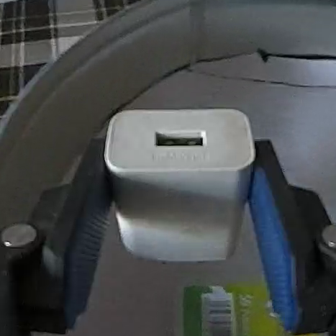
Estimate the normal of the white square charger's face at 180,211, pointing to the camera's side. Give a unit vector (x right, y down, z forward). [-0.05, 0.69, -0.72]
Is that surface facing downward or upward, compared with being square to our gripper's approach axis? downward
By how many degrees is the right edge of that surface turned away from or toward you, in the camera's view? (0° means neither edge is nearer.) 2 degrees toward me
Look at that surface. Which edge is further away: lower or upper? the lower edge
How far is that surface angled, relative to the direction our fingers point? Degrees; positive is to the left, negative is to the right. 2
